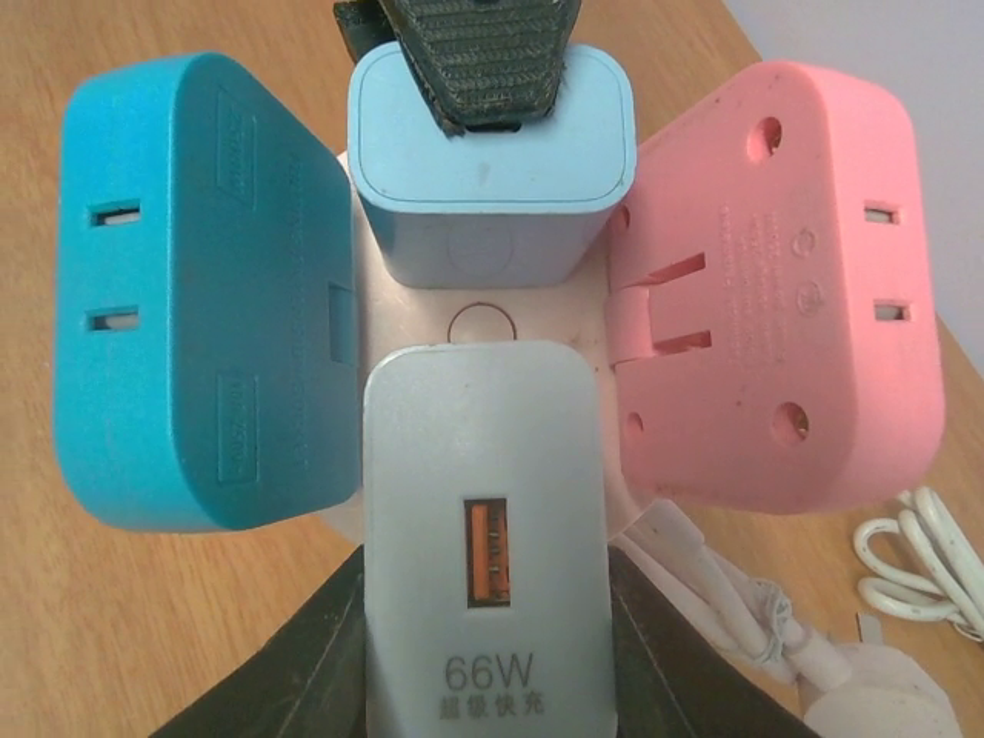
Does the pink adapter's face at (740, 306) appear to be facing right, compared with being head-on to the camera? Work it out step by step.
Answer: Normal (right, down, forward): (-0.94, -0.03, -0.34)
Result: no
